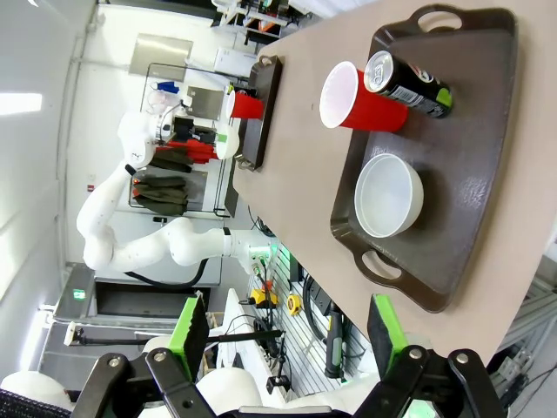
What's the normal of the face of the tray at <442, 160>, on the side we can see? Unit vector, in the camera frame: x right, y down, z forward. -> x=-0.91, y=-0.08, z=-0.41
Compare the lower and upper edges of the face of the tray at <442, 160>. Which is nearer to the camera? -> Lower.
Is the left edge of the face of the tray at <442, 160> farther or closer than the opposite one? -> Farther.
